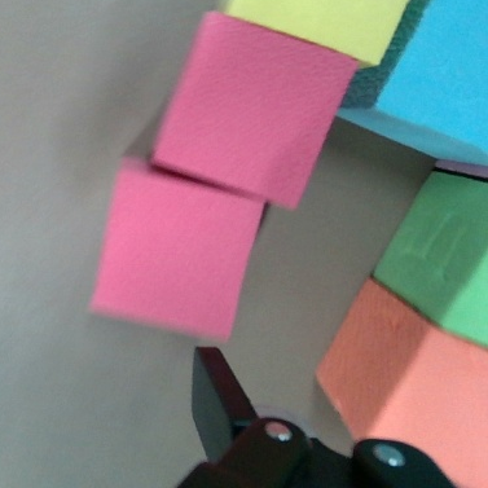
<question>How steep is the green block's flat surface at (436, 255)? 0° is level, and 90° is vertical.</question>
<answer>88 deg</answer>
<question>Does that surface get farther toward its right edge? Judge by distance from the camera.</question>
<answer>no</answer>
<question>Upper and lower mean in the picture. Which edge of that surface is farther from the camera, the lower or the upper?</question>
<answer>upper</answer>
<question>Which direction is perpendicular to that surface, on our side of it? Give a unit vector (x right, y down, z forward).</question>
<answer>x=-0.87, y=-0.39, z=-0.32</answer>
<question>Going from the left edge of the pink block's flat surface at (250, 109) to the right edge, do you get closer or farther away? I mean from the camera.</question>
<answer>farther away</answer>
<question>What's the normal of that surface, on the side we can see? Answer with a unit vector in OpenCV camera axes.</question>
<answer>x=0.18, y=0.29, z=-0.94</answer>
